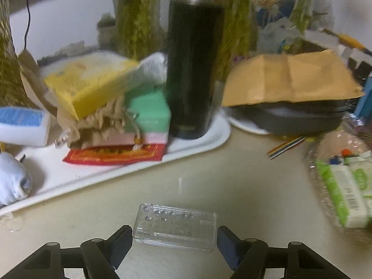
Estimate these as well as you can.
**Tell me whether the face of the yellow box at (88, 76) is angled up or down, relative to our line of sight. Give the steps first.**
Normal (right, down, forward): [0.05, -0.69, -0.72]
Result: Up.

